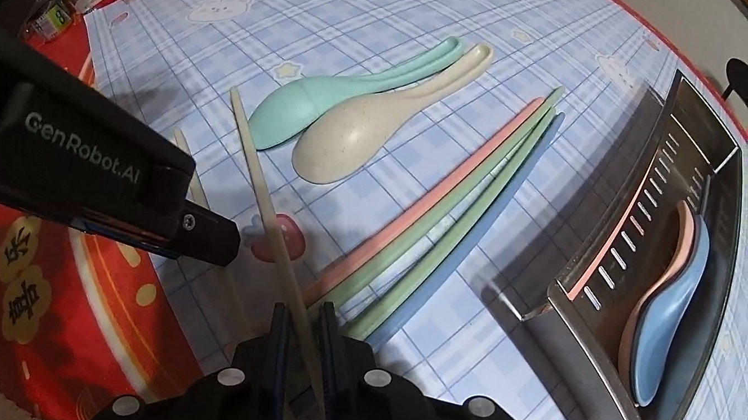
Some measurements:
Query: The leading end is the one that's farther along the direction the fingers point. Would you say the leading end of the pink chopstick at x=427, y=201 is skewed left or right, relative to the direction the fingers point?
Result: right
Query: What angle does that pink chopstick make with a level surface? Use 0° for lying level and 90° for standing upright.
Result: 0°
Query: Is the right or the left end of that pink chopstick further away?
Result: right
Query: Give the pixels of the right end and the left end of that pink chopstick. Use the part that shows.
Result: x=542, y=97 and x=303, y=300
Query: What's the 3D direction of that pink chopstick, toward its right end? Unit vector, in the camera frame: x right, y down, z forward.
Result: [0.74, -0.57, 0.34]
